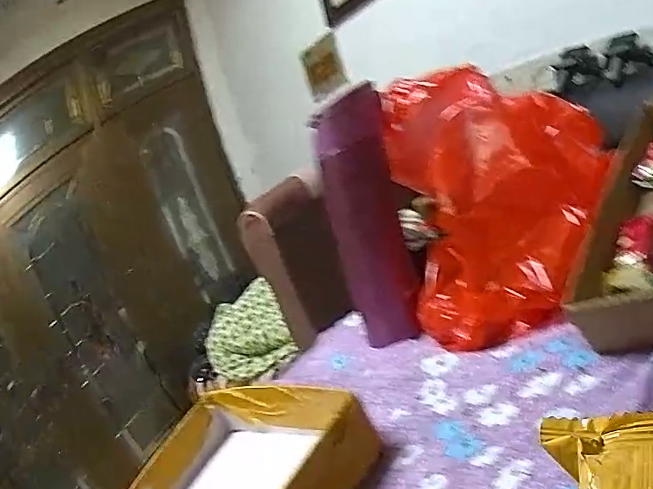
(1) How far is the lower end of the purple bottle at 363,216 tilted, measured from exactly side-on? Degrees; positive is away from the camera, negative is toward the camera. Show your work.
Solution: Ends: lower 398,343; upper 340,88
Axis, upper to lower (right, down, forward): [0.30, 0.95, 0.10]
Result: 4
